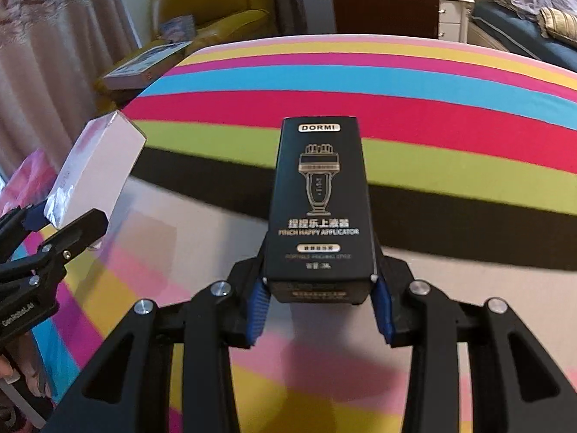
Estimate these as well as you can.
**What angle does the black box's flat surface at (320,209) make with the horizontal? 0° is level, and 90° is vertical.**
8 deg

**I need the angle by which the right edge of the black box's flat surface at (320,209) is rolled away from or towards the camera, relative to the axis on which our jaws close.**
towards by 4 deg

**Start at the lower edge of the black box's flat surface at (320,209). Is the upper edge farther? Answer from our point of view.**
yep

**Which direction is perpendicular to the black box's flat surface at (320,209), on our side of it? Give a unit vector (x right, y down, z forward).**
[-0.17, -0.47, -0.87]

